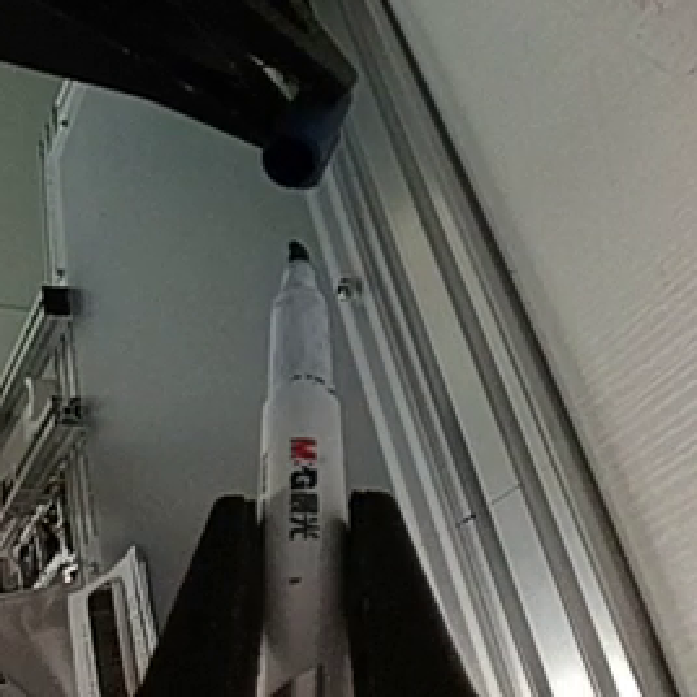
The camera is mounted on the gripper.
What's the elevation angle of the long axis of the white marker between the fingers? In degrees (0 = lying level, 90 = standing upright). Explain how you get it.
Ends: upper (302, 245); lower (303, 695)
Axis, lower to upper (right, down, forward): x=-0.04, y=-0.67, z=0.74
Up: x=-0.84, y=-0.02, z=-0.55
Result: 21°.

